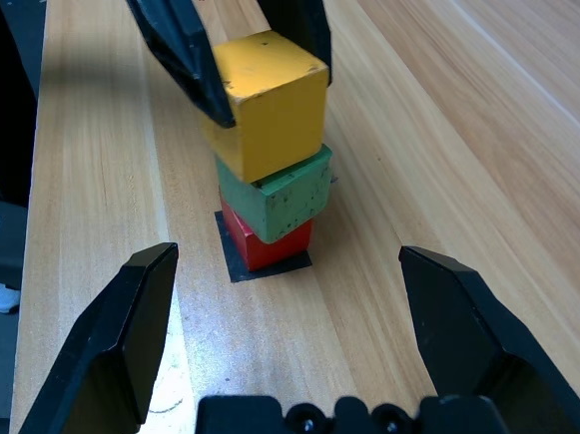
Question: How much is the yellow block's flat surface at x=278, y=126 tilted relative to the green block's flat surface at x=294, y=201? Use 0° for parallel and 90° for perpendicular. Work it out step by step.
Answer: Normal (right, down, forward): [0.52, 0.55, -0.65]
Other normal: [0.62, 0.58, -0.54]
Result: 9 deg

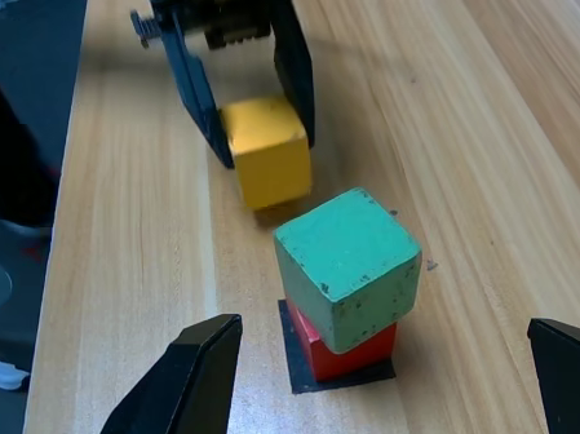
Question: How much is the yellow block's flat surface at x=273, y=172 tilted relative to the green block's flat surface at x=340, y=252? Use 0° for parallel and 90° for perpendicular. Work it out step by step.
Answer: Normal (right, down, forward): [0.30, 0.60, -0.74]
Other normal: [-0.14, -0.69, -0.71]
Result: 86 deg

